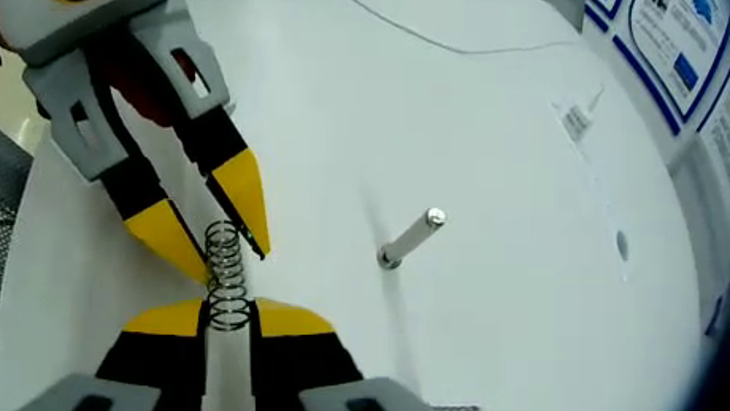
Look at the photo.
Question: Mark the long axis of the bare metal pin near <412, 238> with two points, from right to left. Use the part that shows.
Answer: <442, 210> and <380, 264>

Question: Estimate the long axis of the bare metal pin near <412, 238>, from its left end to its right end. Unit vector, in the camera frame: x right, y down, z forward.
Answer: x=0.35, y=-0.46, z=-0.81

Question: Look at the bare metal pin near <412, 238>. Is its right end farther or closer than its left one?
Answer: Closer

